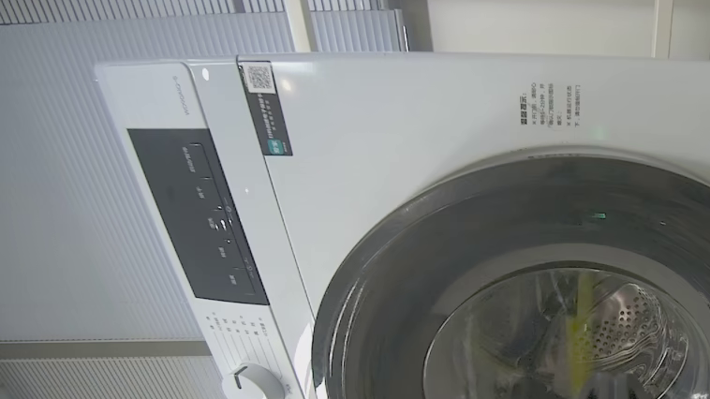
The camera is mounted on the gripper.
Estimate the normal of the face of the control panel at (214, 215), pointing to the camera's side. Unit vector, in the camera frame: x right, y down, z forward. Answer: [-0.39, 0.29, -0.87]
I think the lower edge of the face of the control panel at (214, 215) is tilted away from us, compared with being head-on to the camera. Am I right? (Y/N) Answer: Y
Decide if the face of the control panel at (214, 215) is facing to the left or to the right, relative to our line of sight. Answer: Left.
